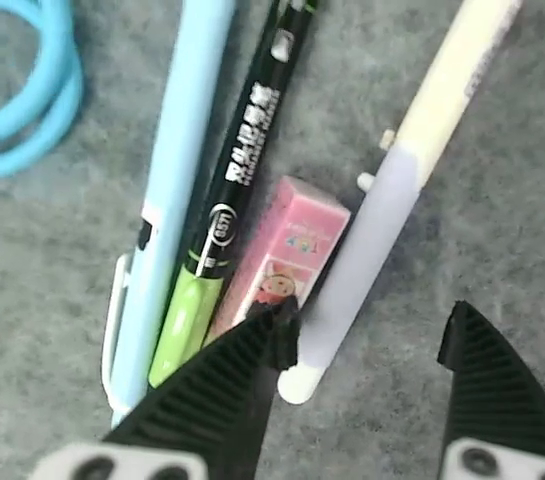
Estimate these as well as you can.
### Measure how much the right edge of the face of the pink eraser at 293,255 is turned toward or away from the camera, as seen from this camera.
3 degrees away from the camera

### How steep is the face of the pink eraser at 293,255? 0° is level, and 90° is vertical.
7 degrees

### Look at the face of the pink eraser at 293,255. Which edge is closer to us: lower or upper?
The upper edge

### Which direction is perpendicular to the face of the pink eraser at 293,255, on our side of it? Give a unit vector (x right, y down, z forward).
(0.01, 0.38, -0.93)

